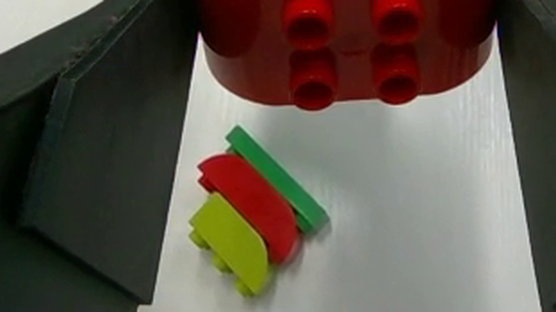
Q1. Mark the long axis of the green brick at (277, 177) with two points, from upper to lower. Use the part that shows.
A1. (231, 130) and (323, 225)

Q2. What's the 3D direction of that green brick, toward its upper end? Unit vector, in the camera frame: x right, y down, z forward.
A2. x=-0.70, y=-0.68, z=0.22

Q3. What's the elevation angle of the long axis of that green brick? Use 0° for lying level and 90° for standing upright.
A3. 2°

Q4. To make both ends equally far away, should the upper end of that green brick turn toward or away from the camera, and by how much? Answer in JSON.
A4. {"turn": "toward", "degrees": 11}

